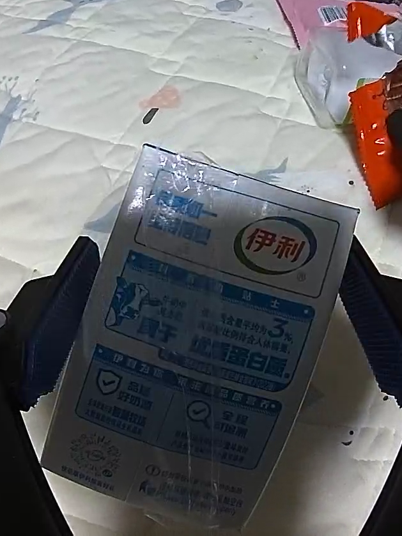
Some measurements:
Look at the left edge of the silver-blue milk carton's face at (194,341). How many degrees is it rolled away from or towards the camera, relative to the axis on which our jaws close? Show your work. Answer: Normal (right, down, forward): x=-0.05, y=-0.11, z=-0.99
Line between the fingertips: x=1.00, y=0.01, z=-0.02
Result: 2° away
